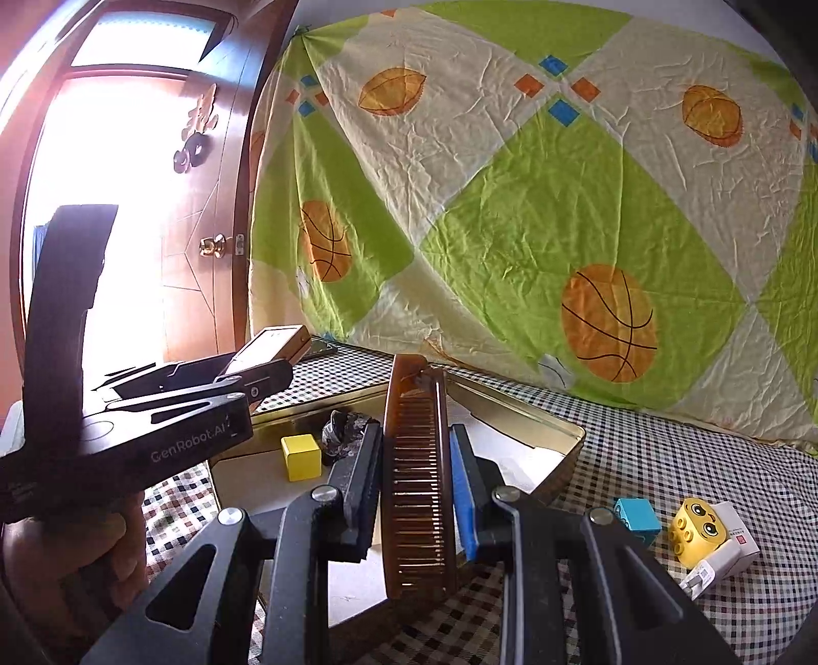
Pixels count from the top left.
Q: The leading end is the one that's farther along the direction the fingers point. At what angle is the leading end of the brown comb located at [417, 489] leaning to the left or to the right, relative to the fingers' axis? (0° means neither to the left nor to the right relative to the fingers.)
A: left by 2°
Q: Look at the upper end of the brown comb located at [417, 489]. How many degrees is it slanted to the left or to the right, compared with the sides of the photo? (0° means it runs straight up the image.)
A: left by 2°
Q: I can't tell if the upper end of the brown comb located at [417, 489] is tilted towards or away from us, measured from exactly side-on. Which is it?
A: away
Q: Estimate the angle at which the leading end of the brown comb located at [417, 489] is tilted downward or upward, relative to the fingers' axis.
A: up by 37°
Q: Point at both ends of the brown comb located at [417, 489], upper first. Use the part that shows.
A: [412, 353] and [422, 620]
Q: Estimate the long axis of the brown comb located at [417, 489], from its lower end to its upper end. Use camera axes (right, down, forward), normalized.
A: [-0.02, -0.74, 0.67]
